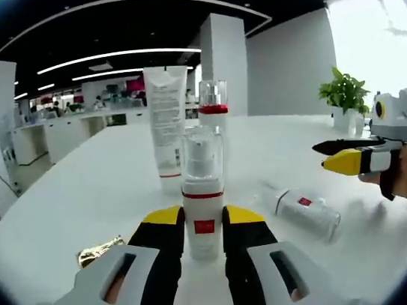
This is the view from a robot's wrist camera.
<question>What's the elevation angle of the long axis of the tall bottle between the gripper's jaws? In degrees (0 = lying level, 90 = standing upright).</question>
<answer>89 degrees.</answer>
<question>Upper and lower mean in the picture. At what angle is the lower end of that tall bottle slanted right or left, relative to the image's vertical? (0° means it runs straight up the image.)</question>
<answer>0 degrees.</answer>
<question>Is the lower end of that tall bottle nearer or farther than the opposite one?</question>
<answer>Farther.</answer>
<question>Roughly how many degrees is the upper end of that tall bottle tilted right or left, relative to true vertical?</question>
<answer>Right by 1 degree.</answer>
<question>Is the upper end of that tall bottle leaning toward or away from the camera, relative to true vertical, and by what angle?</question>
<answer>0 degrees.</answer>
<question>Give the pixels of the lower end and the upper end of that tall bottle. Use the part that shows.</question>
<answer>202,259 and 201,126</answer>
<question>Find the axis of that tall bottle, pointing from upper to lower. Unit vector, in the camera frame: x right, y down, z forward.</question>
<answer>[0.01, 0.94, 0.34]</answer>
